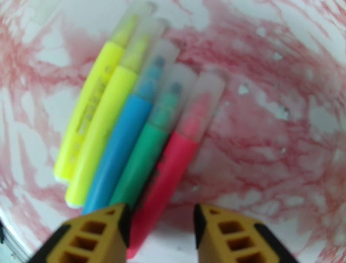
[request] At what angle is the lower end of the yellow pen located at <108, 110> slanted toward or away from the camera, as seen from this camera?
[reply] 5° away from the camera
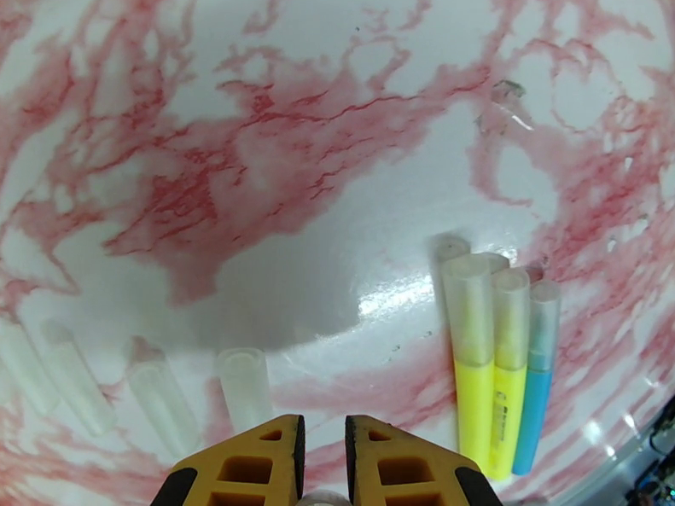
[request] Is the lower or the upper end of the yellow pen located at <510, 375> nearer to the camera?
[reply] The upper end
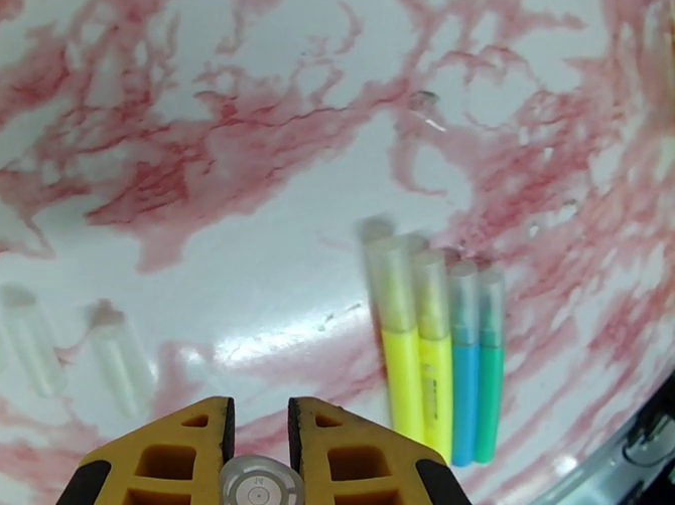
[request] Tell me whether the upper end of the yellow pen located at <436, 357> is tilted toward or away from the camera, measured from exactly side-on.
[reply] Toward the camera
